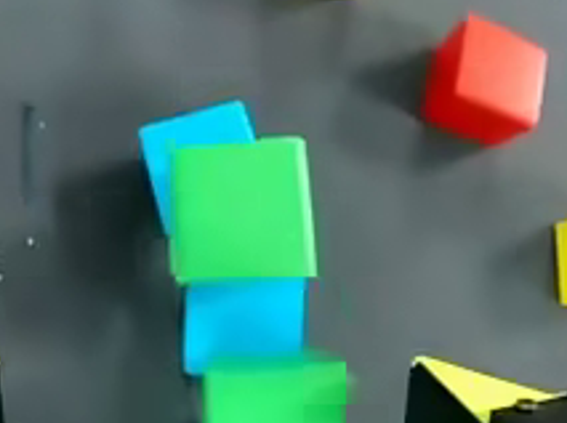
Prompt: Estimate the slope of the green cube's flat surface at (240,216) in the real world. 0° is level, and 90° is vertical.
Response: 1 degree

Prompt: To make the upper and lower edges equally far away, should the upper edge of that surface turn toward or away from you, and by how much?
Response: Turn it toward me by 7 degrees

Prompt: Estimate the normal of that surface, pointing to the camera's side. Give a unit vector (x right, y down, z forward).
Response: x=0.12, y=-0.13, z=-0.98

